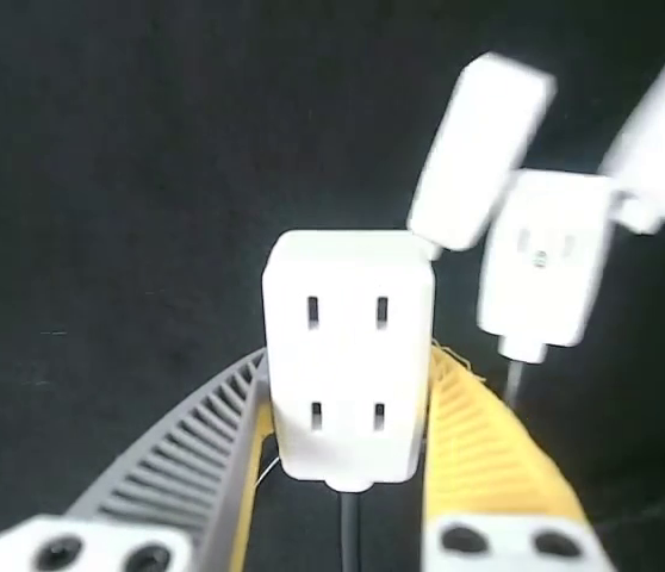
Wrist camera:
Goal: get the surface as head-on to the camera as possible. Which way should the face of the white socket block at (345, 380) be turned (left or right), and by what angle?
Turn it right by 7°.
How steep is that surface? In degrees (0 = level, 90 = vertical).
11°.
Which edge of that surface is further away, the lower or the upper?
The lower edge.
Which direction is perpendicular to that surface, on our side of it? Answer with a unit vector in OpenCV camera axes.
x=-0.12, y=0.41, z=-0.91
